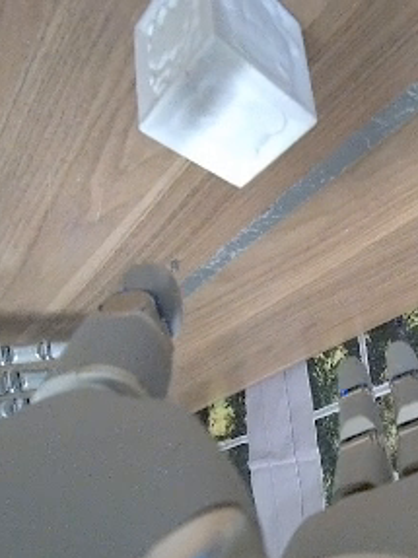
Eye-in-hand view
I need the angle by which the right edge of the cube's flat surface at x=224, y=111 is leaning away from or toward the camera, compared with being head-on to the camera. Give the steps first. Normal (right, down, forward): x=0.02, y=0.87, z=-0.50
Result: 0°
